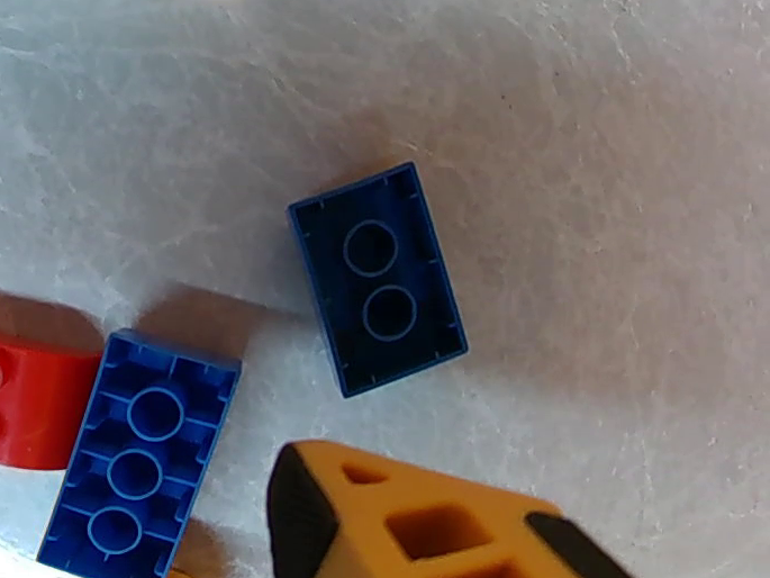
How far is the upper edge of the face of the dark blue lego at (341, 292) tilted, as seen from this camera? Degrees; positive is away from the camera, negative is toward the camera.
-2
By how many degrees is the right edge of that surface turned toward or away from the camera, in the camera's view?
Away by 5 deg
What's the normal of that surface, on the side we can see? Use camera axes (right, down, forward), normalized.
x=0.15, y=0.04, z=-0.99
